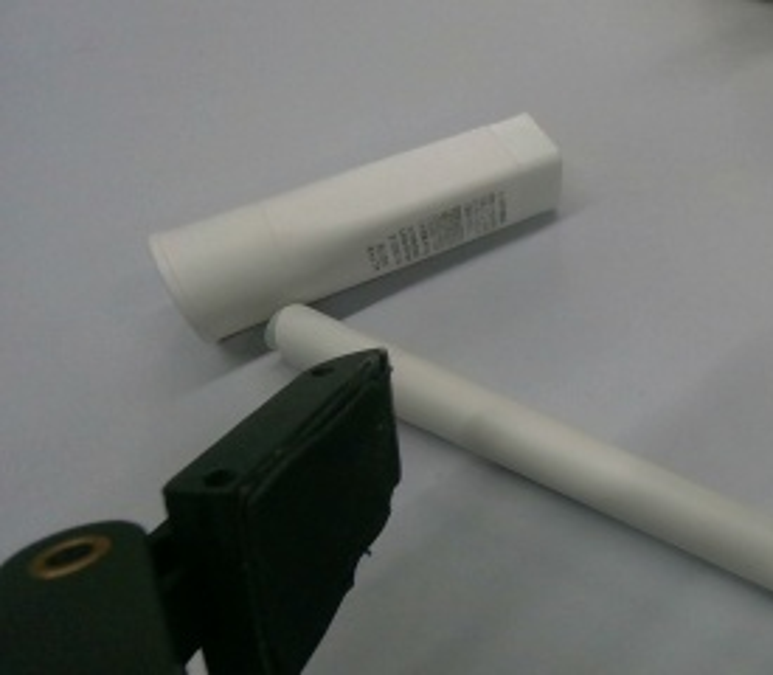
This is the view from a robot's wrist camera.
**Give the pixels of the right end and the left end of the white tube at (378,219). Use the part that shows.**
(557,151) and (173,299)

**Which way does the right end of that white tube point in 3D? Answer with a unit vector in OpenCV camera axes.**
(0.89, -0.44, 0.11)

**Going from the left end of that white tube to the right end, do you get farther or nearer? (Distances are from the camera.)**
farther

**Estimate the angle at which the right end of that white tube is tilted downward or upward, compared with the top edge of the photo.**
up by 21°

